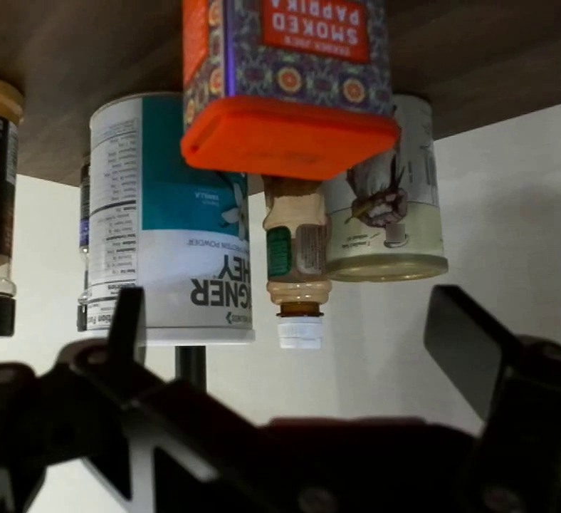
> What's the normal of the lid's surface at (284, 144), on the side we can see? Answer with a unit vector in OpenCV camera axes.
x=0.08, y=0.97, z=-0.23
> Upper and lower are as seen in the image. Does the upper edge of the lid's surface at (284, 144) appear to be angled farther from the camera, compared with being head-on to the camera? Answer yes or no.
No.
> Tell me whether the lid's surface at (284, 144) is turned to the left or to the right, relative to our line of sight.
To the right.
